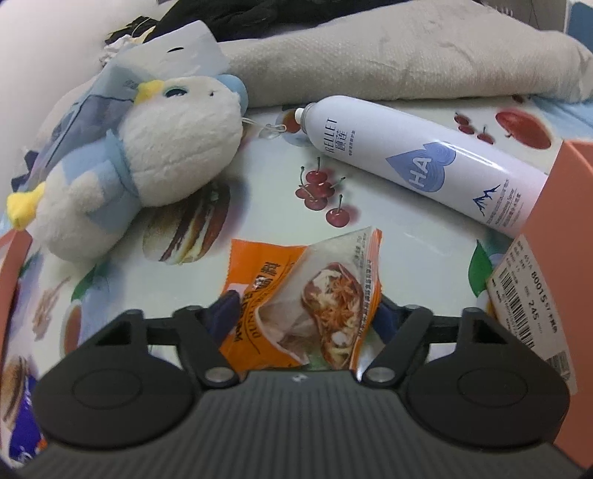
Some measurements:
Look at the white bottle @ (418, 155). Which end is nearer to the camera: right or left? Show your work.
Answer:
Ends: right (533, 213); left (295, 113)
Axis, left to right (right, down, forward): (0.81, 0.44, -0.39)
Result: Right
